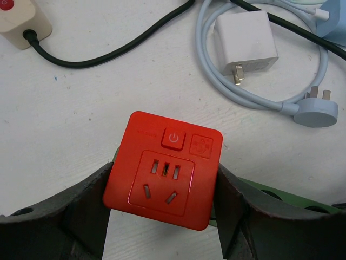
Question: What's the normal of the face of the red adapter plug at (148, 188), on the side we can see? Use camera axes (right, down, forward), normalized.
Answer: (0.01, -0.31, -0.95)

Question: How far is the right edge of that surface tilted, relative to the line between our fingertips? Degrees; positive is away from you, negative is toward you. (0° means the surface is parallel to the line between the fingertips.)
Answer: 1

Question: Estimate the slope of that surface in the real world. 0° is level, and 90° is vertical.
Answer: 7 deg

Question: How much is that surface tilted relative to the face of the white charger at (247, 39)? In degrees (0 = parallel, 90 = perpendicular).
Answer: 8 deg

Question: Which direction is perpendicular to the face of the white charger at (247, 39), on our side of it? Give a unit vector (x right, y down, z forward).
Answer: (-0.03, -0.18, -0.98)

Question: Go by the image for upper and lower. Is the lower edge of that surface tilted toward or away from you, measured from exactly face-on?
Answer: toward

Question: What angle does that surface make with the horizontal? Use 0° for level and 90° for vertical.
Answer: 2 deg

